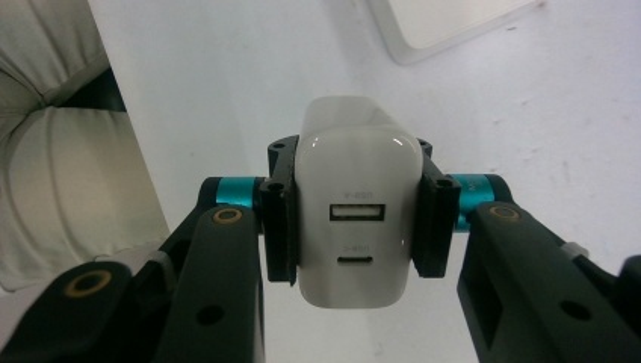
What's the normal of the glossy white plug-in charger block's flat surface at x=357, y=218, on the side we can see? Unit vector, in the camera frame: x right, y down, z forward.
[0.01, 0.34, -0.94]
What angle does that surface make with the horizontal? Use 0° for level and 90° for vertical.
14 deg
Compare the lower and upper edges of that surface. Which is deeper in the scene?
The lower edge
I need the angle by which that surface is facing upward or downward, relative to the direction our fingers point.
2 deg downward
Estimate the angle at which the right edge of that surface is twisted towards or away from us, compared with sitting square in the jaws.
0 deg
